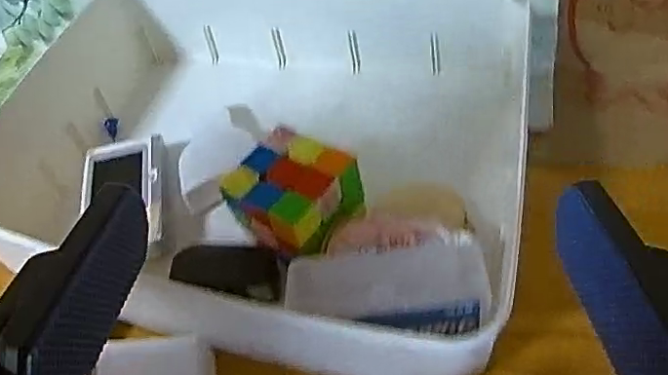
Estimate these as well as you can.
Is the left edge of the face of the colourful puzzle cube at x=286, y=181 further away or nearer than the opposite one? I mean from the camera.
further away

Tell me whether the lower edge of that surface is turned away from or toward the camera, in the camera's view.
toward the camera

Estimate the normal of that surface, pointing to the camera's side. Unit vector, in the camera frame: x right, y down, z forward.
(-0.18, -0.60, -0.78)

